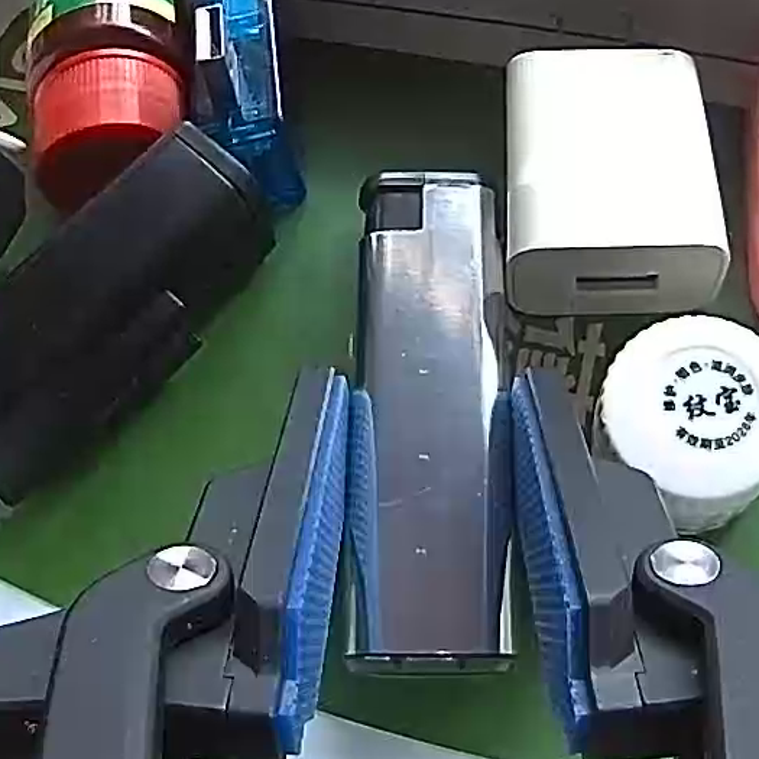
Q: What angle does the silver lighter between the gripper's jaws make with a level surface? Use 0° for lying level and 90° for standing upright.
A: 1 degree.
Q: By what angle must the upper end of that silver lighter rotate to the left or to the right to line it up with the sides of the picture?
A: Turn it 2 degrees right.
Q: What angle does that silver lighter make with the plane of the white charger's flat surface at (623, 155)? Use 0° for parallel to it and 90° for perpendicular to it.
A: 1 degree.
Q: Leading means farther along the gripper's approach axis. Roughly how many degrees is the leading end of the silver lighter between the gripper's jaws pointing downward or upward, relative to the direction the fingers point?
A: 37 degrees up.
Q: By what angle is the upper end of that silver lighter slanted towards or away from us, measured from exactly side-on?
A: 24 degrees away.
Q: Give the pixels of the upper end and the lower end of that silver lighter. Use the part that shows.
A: (422, 171) and (436, 670)
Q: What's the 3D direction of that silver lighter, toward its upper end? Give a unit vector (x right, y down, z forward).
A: x=0.00, y=-0.91, z=0.42
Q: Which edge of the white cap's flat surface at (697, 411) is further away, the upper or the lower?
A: Upper.
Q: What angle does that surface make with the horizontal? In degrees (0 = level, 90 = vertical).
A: 2 degrees.
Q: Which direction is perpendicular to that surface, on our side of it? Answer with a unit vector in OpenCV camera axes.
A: x=-0.14, y=-0.38, z=-0.91
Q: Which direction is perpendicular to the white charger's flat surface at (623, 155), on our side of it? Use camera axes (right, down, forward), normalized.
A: x=-0.12, y=-0.40, z=-0.91
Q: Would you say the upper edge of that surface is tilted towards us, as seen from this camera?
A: No.
